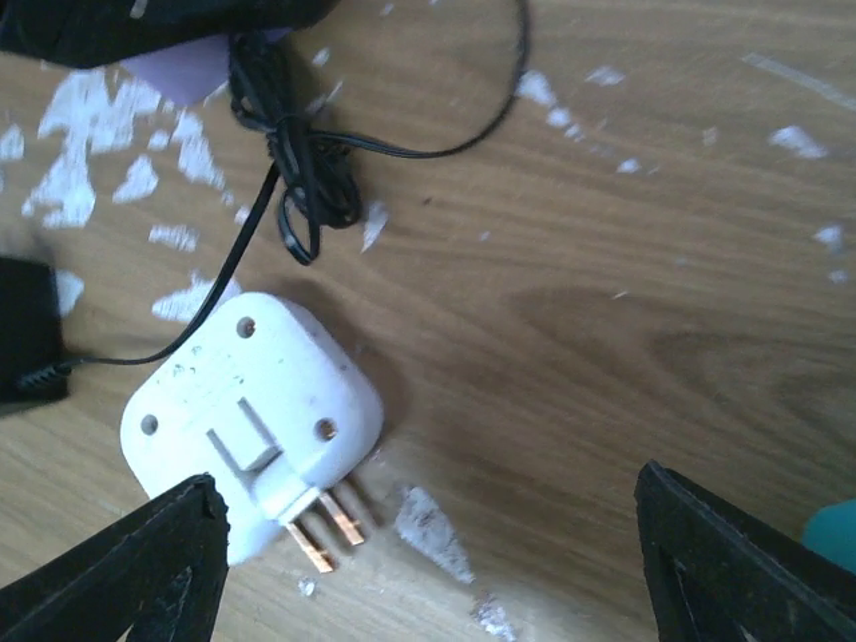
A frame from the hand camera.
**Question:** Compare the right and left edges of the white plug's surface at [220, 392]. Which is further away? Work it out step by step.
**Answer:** Normal (right, down, forward): [-0.23, -0.10, -0.97]
Result: Left.

